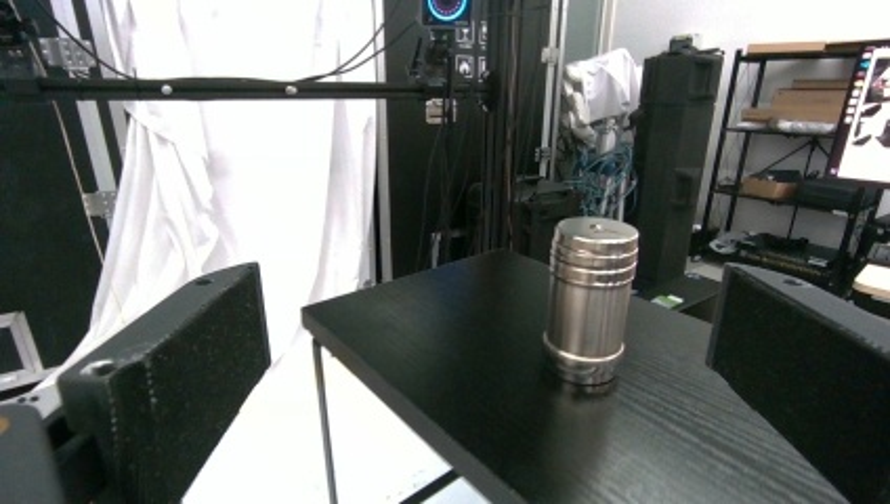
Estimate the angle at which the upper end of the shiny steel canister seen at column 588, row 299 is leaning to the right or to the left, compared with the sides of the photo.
right by 7 degrees
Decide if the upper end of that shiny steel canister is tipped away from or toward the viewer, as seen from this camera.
toward
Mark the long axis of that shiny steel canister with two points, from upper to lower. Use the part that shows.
column 599, row 218 and column 577, row 383
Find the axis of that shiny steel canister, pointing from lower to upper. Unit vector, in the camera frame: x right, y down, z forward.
x=0.01, y=-0.94, z=-0.34
